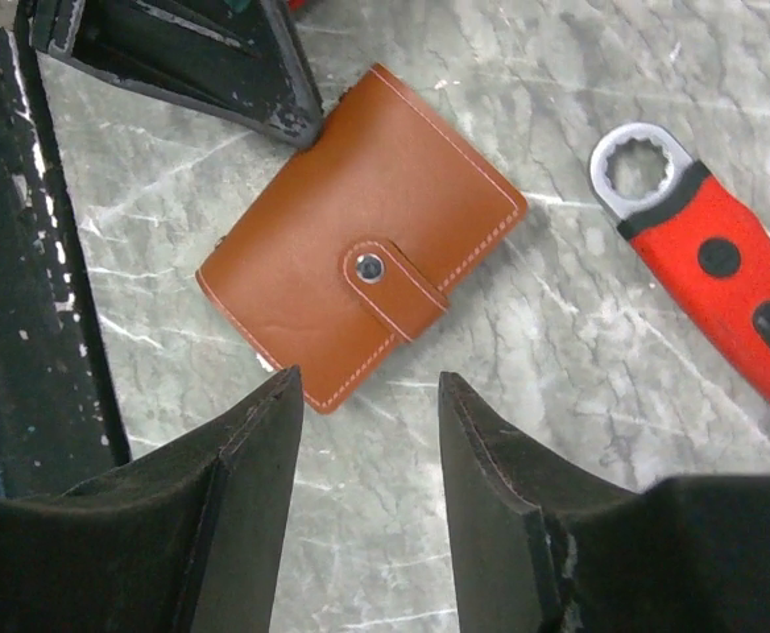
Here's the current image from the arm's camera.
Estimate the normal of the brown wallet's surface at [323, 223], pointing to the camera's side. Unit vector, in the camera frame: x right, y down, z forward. [-0.20, 0.06, -0.98]
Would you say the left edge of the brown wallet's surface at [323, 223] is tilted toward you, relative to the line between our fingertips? nope
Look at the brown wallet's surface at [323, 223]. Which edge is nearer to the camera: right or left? the right edge
